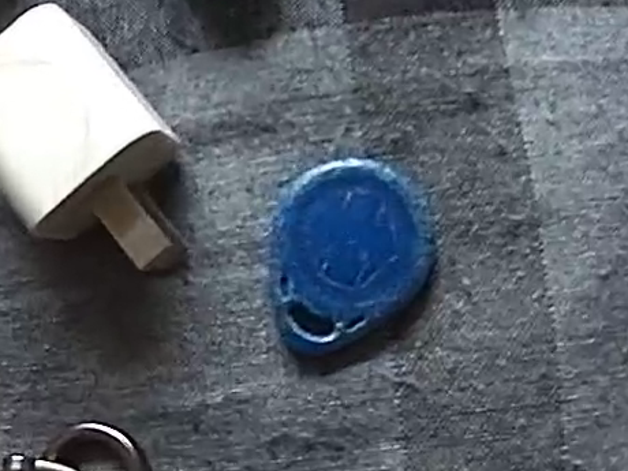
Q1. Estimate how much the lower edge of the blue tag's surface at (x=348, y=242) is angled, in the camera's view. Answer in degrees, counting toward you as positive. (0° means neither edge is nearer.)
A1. 8

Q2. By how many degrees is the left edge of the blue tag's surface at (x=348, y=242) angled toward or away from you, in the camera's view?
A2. toward by 3°

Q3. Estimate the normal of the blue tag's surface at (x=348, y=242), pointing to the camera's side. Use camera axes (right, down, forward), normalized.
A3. [0.01, -0.15, -0.99]

